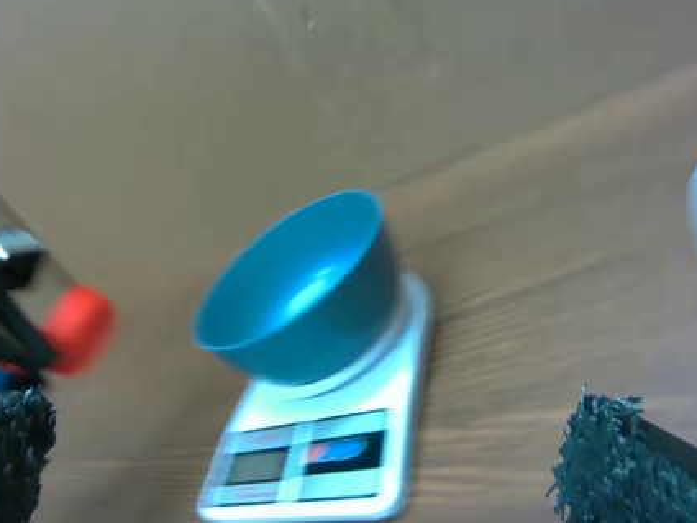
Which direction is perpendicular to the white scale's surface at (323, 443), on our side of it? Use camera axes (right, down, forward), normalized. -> [-0.53, -0.66, -0.53]
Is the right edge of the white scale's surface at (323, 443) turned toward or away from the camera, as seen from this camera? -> toward
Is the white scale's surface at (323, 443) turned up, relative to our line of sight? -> yes
